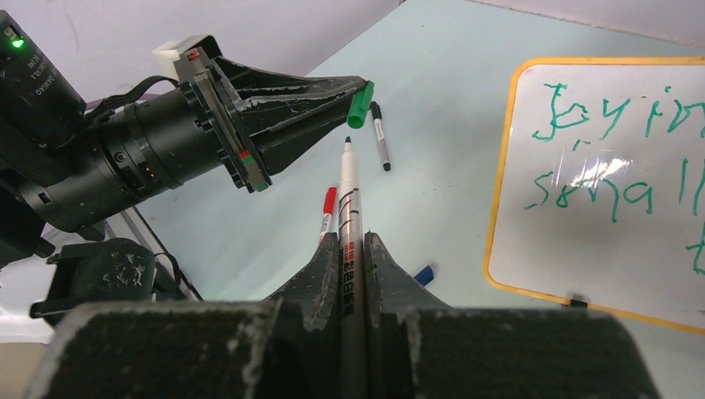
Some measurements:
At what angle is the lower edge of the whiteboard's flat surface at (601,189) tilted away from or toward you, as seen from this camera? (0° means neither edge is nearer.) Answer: 10 deg away from me
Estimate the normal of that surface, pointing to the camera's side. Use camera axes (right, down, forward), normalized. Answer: [-0.42, 0.19, -0.89]
